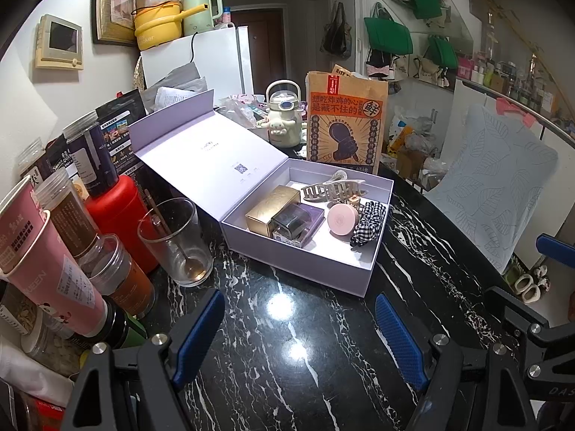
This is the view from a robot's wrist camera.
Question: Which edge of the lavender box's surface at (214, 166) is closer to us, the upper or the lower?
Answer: lower

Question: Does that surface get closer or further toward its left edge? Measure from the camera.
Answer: closer

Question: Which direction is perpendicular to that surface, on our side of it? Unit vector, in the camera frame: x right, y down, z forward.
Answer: (0.36, -0.54, -0.76)

